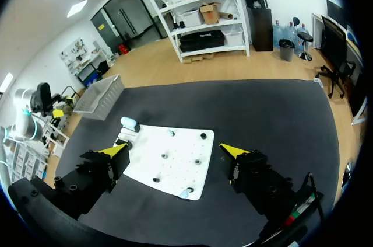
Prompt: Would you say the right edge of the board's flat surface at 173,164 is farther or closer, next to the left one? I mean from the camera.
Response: Closer.

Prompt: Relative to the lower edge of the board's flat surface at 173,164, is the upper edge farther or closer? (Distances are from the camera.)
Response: Farther.

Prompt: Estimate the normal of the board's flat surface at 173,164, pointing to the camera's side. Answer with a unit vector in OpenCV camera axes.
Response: [-0.31, -0.51, -0.80]

